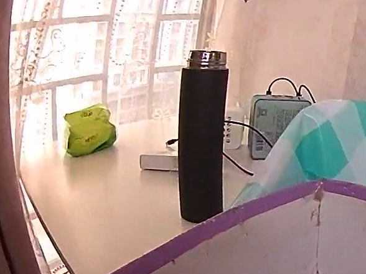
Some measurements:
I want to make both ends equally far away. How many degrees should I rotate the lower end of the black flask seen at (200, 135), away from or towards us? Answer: Turn it towards us by 14°
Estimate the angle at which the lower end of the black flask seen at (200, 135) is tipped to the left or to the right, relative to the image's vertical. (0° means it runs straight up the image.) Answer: Left by 3°
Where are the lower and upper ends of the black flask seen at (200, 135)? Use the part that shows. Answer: (201, 222) and (209, 50)
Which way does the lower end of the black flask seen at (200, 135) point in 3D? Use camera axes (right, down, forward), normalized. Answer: x=-0.02, y=0.97, z=0.23
